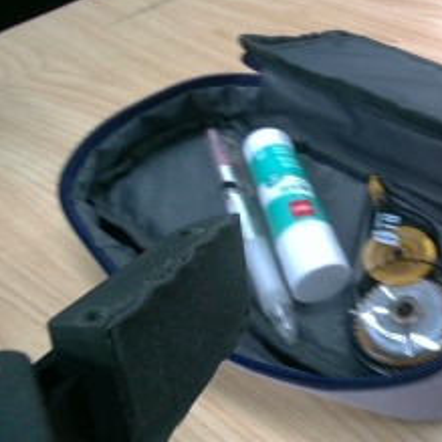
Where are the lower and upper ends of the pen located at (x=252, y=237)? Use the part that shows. (x=290, y=343) and (x=213, y=129)
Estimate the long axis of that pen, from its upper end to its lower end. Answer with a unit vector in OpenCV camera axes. (0.20, 0.69, -0.70)
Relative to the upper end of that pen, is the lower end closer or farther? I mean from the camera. closer
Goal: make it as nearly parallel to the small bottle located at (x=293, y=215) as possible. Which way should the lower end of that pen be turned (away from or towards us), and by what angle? turn it 2 deg away from us
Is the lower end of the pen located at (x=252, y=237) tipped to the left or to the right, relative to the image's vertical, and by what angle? 20 deg right
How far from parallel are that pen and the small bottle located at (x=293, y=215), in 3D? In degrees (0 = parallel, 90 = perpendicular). 2 deg
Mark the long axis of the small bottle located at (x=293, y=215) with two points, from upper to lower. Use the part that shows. (x=258, y=129) and (x=328, y=298)
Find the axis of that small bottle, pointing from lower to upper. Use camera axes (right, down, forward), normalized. (-0.18, -0.71, 0.68)
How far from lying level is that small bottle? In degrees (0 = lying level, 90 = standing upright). 1 deg
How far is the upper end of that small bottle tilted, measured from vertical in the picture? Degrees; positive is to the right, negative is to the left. -22
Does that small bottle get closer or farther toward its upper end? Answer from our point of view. farther
